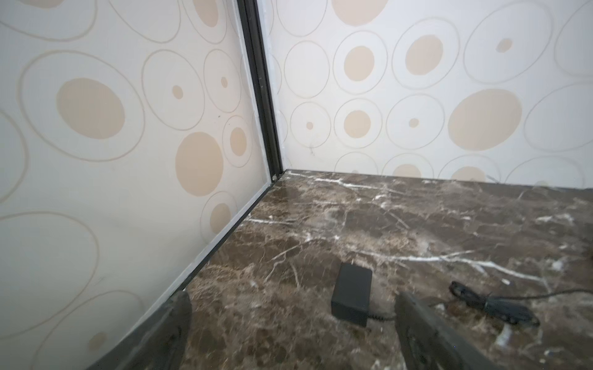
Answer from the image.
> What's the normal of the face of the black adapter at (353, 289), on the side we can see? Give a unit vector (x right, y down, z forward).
(-0.14, -0.87, -0.47)
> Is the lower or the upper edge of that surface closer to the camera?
Lower
